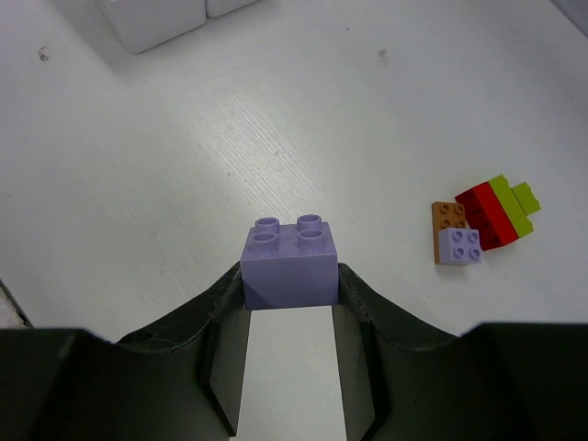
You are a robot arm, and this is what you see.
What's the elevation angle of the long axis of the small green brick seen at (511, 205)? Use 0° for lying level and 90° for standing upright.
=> 0°
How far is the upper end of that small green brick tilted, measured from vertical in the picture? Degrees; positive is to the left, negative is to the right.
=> 29
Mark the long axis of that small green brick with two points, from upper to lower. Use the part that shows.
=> (495, 177) and (527, 234)
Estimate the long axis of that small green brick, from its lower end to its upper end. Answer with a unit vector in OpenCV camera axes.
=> (-0.40, -0.90, 0.17)
